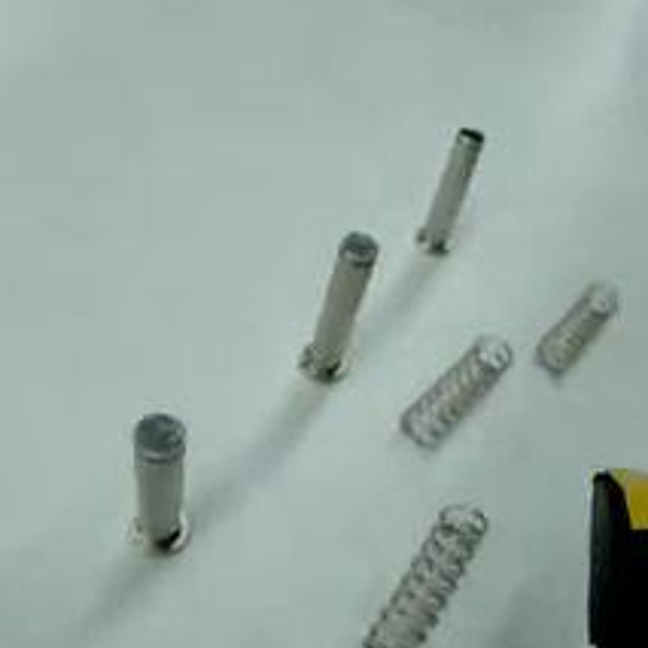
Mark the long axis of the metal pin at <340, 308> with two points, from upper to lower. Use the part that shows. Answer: <362, 235> and <316, 380>
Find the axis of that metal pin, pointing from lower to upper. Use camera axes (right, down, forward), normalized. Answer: x=0.19, y=-0.64, z=-0.75
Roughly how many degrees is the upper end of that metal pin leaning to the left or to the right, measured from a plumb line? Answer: 0 degrees
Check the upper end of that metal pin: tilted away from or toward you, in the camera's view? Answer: Toward
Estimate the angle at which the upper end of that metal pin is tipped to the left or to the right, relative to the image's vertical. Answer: 18 degrees right
